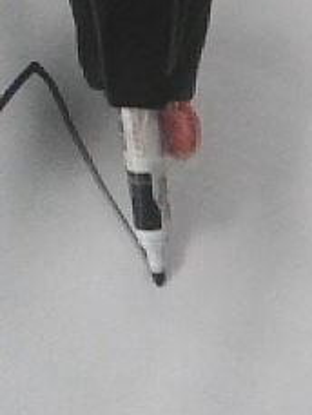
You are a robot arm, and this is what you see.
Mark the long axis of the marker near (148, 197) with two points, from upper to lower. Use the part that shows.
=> (138, 108) and (159, 285)
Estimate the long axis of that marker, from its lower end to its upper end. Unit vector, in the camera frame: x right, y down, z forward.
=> x=-0.09, y=-0.81, z=-0.57
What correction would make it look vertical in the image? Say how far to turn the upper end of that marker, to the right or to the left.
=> Turn it 7 degrees to the right
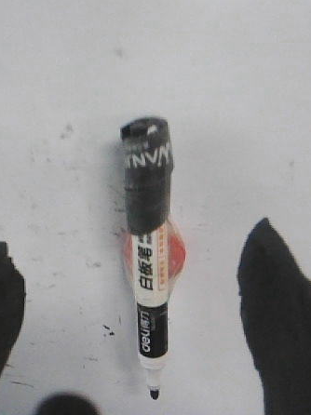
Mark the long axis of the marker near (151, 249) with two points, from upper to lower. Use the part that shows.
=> (148, 117) and (155, 398)
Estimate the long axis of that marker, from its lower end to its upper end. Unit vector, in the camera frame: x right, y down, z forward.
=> x=-0.01, y=-0.91, z=-0.42
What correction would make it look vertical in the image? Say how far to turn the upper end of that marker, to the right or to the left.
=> Turn it 1 degree to the right
